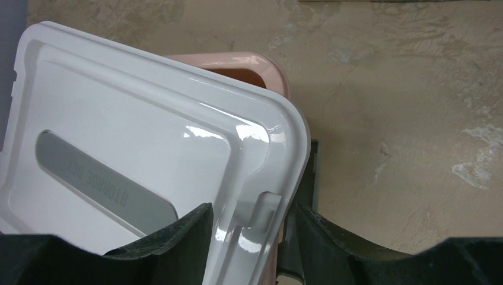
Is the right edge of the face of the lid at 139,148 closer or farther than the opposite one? Closer.
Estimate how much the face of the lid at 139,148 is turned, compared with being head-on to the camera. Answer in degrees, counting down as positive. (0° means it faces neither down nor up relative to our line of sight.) 1
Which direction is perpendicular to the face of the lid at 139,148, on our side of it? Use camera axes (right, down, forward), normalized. x=-0.39, y=-0.01, z=-0.92
